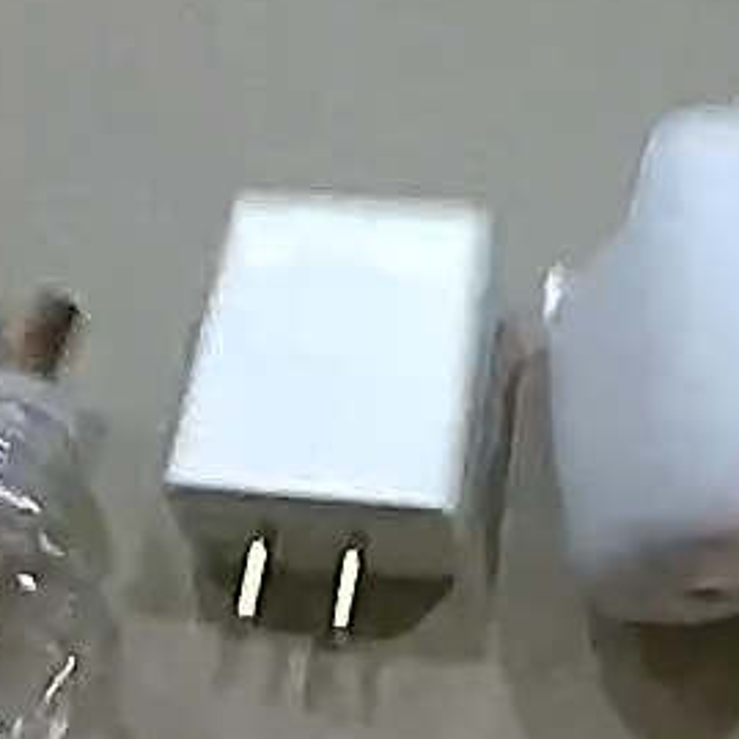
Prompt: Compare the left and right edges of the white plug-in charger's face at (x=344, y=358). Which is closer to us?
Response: right

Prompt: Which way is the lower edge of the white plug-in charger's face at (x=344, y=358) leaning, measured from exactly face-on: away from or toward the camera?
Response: toward

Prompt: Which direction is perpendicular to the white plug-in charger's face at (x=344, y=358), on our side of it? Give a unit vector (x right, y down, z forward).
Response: x=-0.11, y=-0.54, z=-0.84

